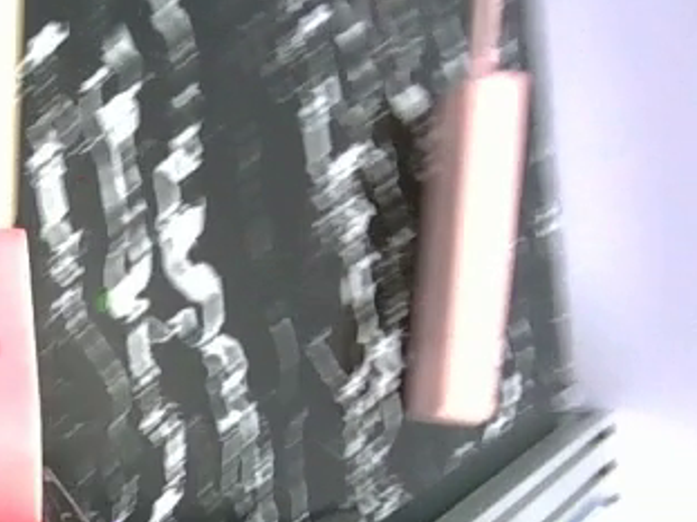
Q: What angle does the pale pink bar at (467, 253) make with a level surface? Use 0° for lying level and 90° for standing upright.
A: 3 degrees.
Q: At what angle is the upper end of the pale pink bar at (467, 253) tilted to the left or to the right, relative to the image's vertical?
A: 9 degrees right.
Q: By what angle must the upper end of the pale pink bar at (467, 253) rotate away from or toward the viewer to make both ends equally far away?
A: Turn it 11 degrees toward the viewer.
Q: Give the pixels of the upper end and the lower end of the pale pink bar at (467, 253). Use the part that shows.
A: (495, 72) and (440, 423)
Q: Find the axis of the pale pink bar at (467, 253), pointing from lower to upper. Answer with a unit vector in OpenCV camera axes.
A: [0.12, -0.98, 0.17]
